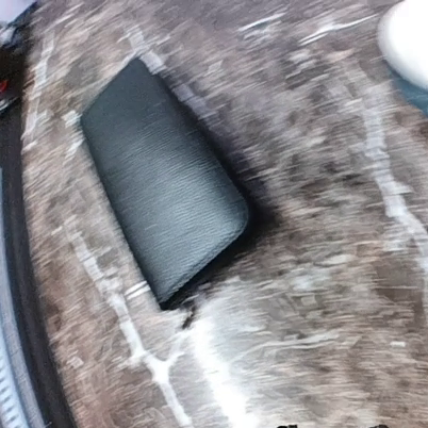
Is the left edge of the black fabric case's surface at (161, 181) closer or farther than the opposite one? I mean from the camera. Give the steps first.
Normal (right, down, forward): (-0.47, -0.20, -0.86)
Result: Farther.
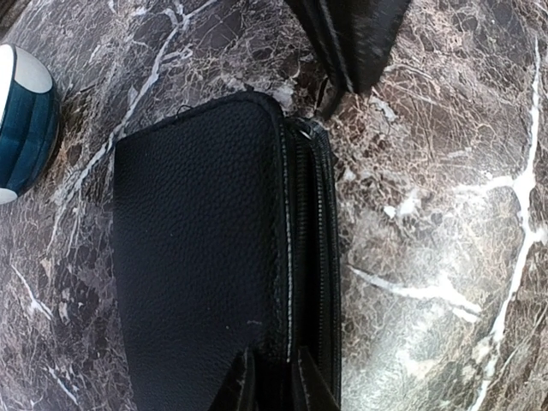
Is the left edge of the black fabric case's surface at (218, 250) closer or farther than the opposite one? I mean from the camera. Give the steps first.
Normal (right, down, forward): (-0.45, -0.05, -0.89)
Result: Farther.
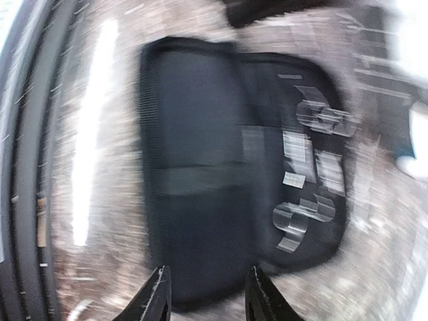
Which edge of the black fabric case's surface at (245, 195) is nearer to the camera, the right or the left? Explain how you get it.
Normal (right, down, forward): (0.26, -0.02, -0.97)
Result: The left edge.
